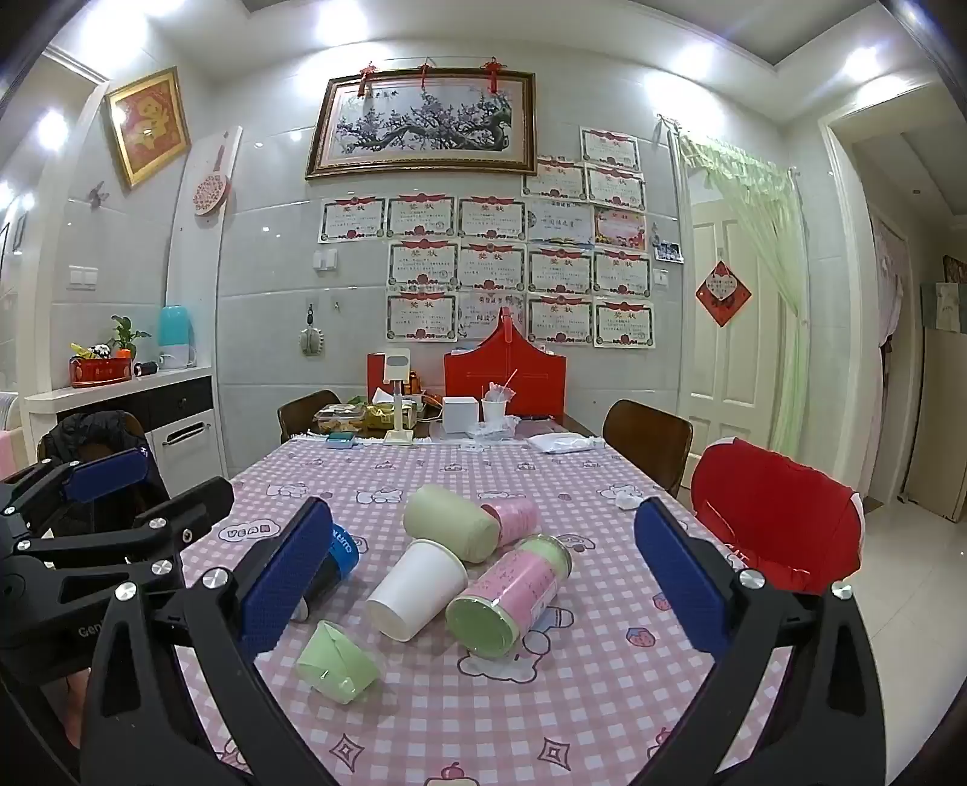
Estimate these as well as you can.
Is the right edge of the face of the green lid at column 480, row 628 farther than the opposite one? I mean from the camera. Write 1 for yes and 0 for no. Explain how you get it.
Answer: Normal (right, down, forward): x=-0.46, y=0.06, z=-0.88
Result: 0
